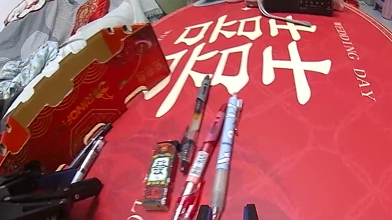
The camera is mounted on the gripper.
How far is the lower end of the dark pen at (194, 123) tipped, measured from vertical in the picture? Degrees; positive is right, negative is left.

-16

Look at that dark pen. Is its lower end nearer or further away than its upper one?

nearer

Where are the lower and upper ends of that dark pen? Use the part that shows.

(181, 172) and (209, 75)

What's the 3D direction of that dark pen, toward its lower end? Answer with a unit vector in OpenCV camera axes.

(-0.21, 0.69, -0.69)

